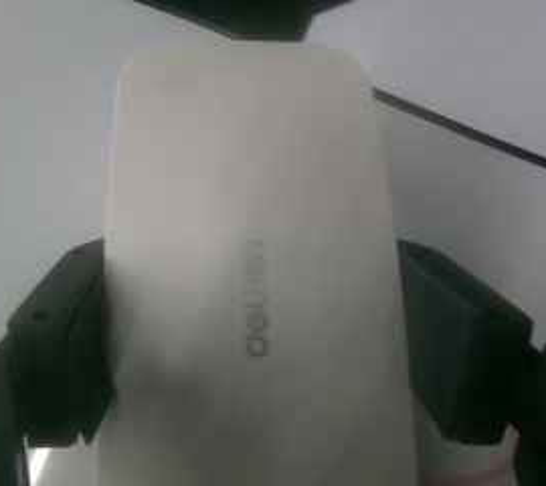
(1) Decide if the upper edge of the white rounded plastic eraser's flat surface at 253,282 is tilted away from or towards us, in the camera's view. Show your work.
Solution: Normal (right, down, forward): [0.15, -0.25, -0.96]
Result: away from us
